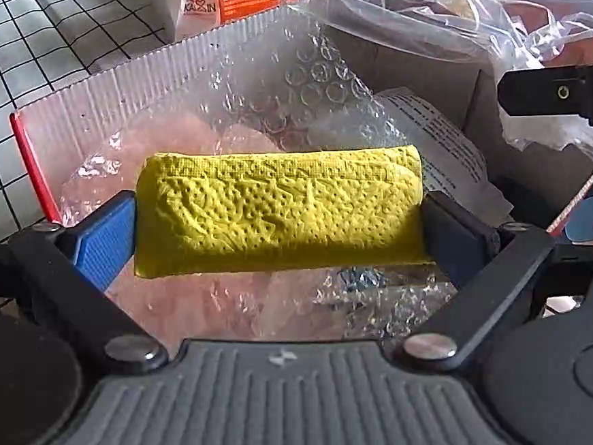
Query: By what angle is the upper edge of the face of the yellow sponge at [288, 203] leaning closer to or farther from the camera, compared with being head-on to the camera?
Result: farther by 20 deg
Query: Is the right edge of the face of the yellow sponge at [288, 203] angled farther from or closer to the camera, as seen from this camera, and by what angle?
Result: 0 deg
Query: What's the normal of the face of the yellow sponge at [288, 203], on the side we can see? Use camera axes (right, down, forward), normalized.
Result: x=0.02, y=-0.30, z=-0.95
